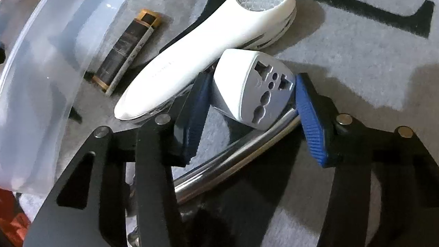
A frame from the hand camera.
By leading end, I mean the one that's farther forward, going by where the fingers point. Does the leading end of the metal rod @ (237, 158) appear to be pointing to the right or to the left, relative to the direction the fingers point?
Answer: To the right.
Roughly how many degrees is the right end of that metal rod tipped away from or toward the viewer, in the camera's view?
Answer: 8° toward the viewer.
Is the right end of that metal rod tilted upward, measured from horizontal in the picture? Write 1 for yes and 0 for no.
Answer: 1
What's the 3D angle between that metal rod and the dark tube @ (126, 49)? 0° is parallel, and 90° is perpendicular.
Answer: 31°.
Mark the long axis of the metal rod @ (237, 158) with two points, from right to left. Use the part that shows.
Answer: (299, 112) and (172, 195)
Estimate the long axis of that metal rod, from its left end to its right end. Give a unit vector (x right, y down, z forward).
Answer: x=0.82, y=-0.57, z=-0.09
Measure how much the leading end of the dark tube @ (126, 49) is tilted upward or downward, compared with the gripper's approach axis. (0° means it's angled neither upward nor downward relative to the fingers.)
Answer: 40° upward.
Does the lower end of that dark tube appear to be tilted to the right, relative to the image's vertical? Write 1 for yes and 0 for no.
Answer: 0
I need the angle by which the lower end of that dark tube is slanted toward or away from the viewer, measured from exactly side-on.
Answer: 9° toward the viewer.
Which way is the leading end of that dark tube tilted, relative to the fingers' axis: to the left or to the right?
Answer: To the right.
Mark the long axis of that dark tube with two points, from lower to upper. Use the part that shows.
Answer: (100, 90) and (155, 10)
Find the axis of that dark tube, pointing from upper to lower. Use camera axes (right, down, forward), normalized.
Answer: x=-0.44, y=0.90, z=-0.08
